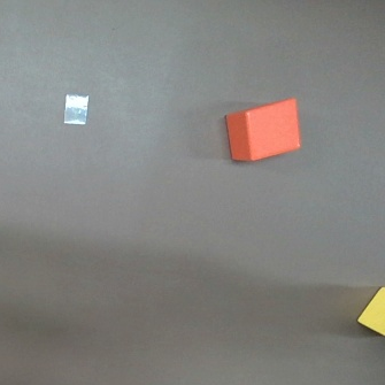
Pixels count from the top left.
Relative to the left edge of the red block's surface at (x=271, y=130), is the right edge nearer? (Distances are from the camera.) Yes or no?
No
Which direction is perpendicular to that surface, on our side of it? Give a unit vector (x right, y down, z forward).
x=0.35, y=0.15, z=-0.93
